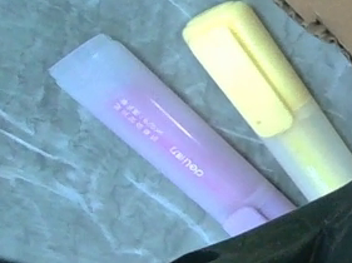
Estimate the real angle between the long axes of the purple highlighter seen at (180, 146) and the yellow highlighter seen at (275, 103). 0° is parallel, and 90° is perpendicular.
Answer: 12 deg
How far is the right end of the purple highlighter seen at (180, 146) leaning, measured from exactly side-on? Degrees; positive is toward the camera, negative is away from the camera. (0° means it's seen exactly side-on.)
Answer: -4
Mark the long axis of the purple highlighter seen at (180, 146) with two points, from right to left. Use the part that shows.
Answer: (274, 227) and (72, 51)
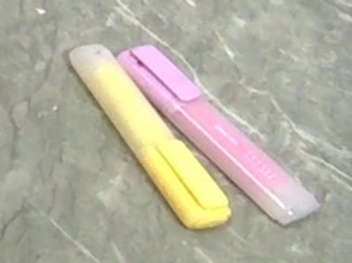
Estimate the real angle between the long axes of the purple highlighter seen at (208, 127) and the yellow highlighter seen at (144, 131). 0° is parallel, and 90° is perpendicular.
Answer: 14 deg
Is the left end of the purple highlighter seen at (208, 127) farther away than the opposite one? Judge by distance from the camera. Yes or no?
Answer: yes
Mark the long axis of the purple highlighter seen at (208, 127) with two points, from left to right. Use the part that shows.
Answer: (127, 48) and (301, 218)
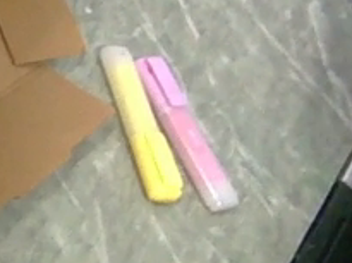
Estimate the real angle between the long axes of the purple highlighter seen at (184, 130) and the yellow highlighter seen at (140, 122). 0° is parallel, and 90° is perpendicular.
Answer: 12 deg
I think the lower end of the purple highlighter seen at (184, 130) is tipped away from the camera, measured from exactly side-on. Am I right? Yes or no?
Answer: no
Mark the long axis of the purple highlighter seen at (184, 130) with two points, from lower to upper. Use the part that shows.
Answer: (223, 209) and (147, 56)
